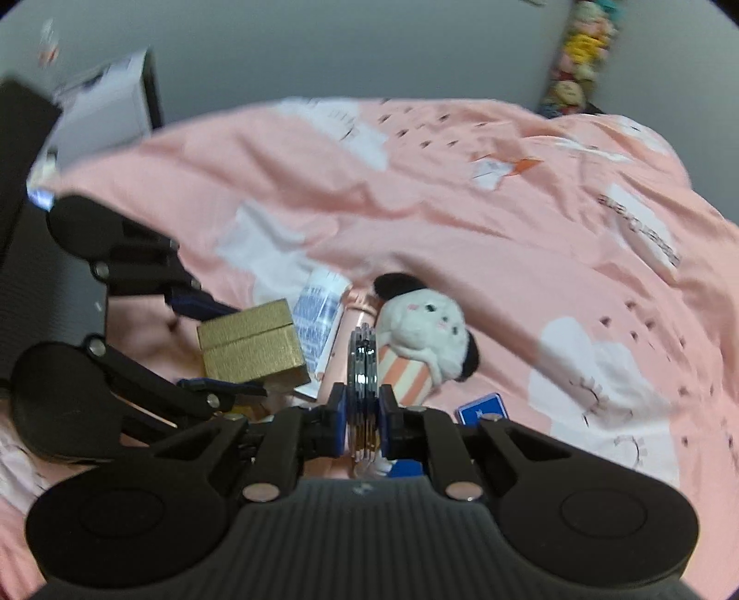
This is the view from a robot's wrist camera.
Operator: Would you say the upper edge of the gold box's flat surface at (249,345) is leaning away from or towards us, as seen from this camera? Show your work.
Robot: Normal (right, down, forward): (0.16, -0.43, -0.89)
Result: Away
